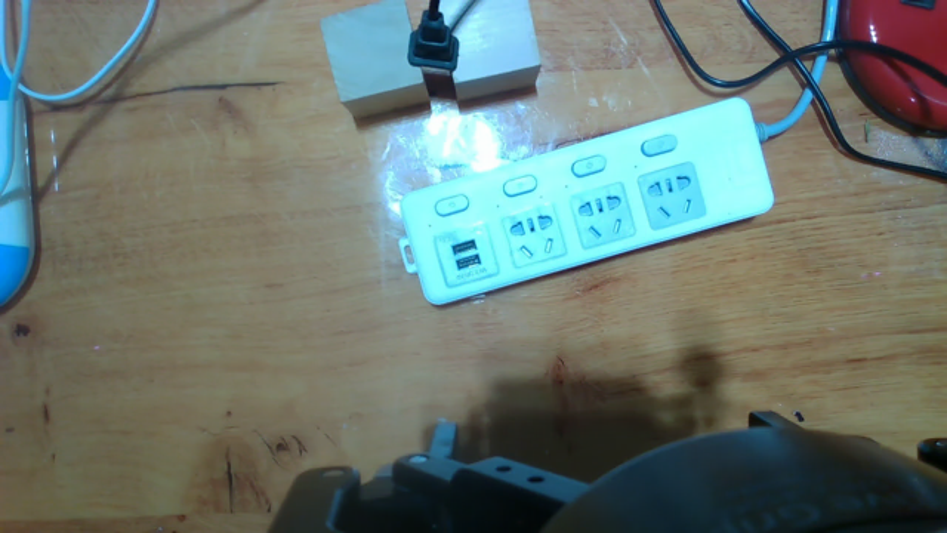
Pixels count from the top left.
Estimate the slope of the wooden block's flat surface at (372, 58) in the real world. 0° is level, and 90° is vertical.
2°
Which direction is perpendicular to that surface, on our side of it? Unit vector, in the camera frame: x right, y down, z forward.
[0.00, 0.04, -1.00]
